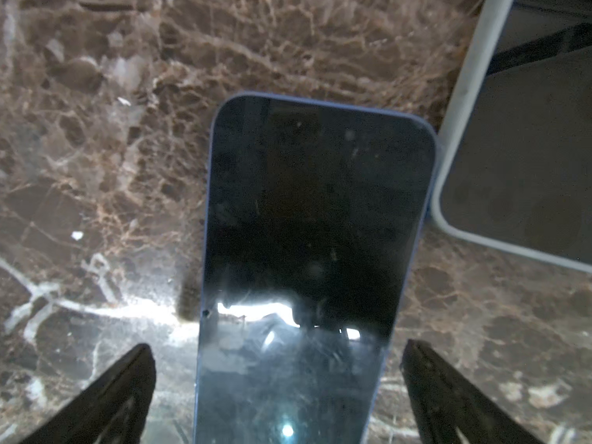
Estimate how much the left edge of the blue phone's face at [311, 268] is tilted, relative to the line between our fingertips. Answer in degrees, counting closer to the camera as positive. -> -3
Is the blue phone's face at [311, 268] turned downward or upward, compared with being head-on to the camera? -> Down.
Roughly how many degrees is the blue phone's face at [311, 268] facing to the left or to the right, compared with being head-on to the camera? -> Right by 5°.
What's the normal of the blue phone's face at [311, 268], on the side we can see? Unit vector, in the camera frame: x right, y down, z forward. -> x=0.02, y=0.30, z=-0.95
